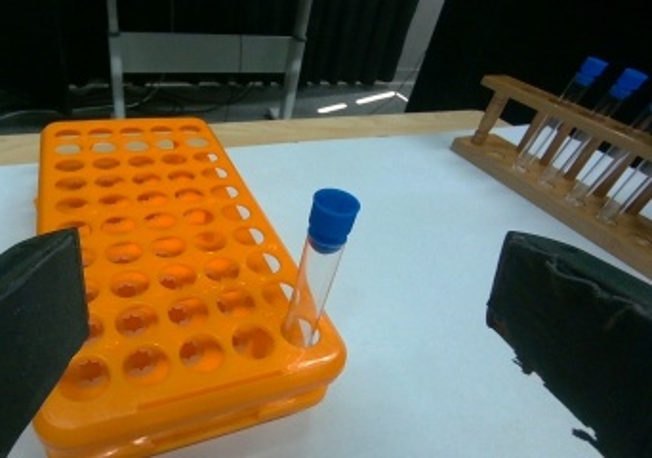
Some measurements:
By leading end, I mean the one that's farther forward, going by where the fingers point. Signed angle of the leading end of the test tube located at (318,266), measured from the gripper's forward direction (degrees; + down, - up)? 69
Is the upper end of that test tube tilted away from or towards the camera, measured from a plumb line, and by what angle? Towards by 1°.
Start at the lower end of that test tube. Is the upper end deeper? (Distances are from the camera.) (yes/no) No.
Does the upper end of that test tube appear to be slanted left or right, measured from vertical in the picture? Right.
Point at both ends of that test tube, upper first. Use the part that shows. (338,189) and (296,345)
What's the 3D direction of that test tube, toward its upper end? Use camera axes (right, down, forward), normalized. [0.20, -0.78, -0.59]
